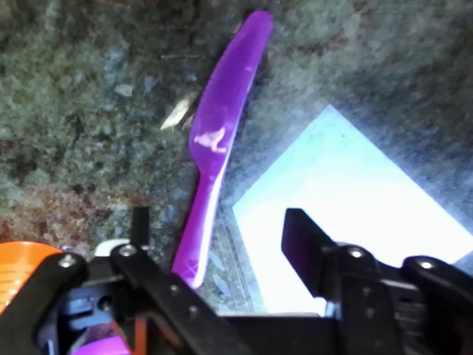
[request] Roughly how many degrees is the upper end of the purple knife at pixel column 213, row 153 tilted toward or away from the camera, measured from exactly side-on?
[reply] 34 degrees toward the camera.
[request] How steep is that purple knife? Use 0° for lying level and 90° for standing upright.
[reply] 0 degrees.
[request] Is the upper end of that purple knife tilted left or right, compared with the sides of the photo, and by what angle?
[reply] 12 degrees right.
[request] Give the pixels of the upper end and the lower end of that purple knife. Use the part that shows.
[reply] column 244, row 8 and column 186, row 286
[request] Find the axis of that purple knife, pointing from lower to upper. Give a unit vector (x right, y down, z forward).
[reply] x=0.20, y=-0.82, z=-0.54
